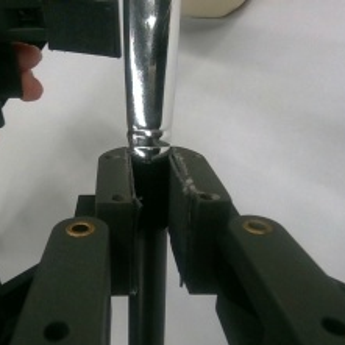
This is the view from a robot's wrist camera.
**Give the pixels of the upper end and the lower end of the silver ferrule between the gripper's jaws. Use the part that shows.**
(x=150, y=0) and (x=149, y=160)

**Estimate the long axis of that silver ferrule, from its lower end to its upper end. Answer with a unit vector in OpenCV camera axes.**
[0.02, -0.98, -0.19]

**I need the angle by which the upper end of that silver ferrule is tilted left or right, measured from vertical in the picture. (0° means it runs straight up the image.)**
0°

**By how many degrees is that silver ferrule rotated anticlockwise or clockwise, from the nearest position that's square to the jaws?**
1° anticlockwise

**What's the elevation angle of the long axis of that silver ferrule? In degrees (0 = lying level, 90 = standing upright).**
33°

